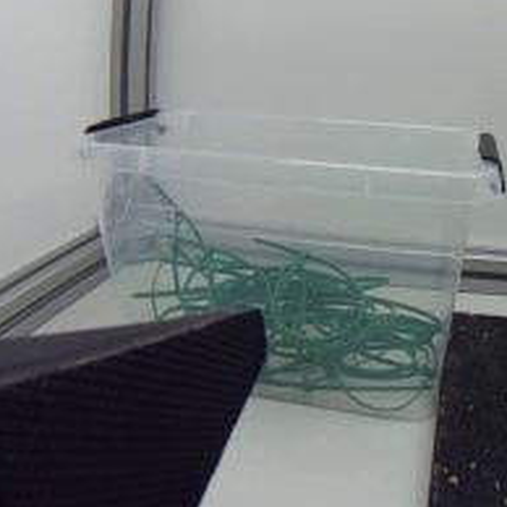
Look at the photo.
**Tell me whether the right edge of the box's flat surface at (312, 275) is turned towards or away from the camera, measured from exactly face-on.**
Towards.

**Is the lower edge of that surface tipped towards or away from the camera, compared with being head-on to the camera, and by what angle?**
Away by 29°.

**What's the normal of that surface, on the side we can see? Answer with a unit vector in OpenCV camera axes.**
(-0.37, 0.43, -0.82)

